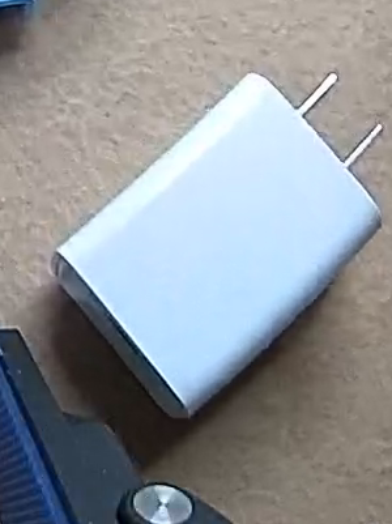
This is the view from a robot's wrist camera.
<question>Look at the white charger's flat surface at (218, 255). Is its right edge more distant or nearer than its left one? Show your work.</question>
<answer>Normal (right, down, forward): x=0.22, y=-0.17, z=-0.96
Result: more distant</answer>
